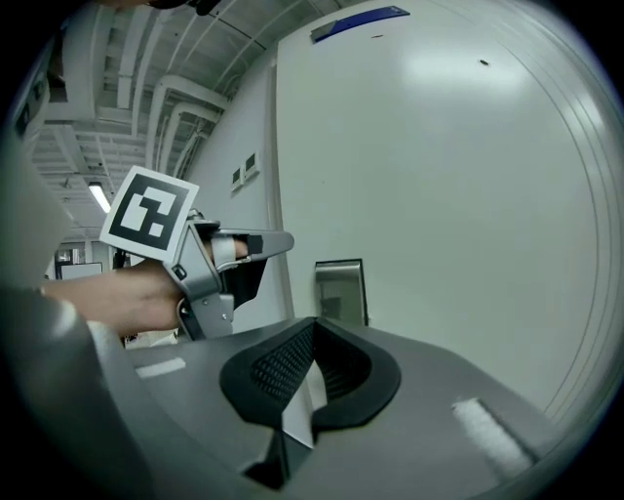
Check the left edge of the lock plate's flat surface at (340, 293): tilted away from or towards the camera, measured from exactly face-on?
Away
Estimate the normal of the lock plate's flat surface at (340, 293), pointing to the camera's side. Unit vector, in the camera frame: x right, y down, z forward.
x=-0.52, y=0.04, z=-0.85
